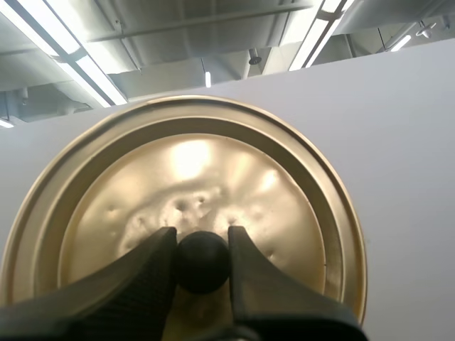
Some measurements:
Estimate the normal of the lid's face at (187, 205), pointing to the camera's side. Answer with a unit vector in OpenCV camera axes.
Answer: [0.08, -0.23, -0.97]
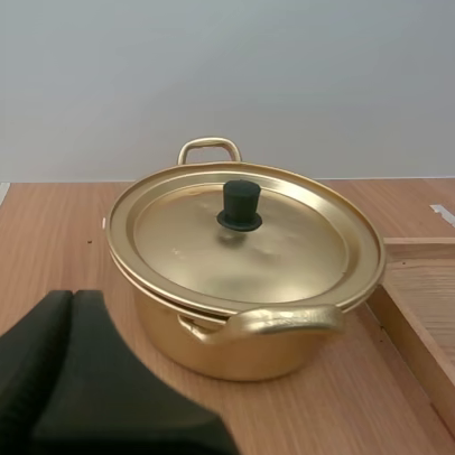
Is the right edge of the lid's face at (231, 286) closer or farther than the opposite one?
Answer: Farther
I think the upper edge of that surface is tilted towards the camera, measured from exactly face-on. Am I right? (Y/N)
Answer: N
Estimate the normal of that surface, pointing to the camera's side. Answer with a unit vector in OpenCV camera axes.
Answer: [0.09, -0.82, -0.56]
